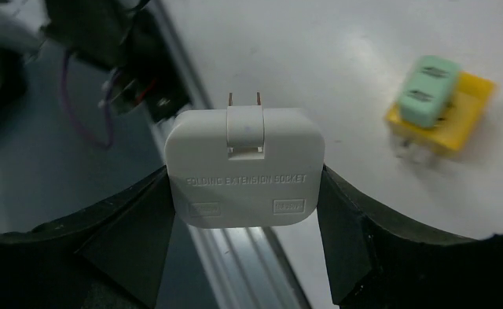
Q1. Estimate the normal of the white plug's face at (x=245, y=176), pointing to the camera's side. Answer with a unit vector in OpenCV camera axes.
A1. x=0.03, y=0.47, z=-0.88

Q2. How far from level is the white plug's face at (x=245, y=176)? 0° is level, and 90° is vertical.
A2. 46°.

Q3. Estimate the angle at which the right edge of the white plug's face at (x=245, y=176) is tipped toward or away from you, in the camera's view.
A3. 1° away.

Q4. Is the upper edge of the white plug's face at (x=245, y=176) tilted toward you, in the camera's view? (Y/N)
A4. Y

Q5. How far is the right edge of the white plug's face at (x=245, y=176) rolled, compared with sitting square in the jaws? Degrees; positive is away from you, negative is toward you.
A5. 4

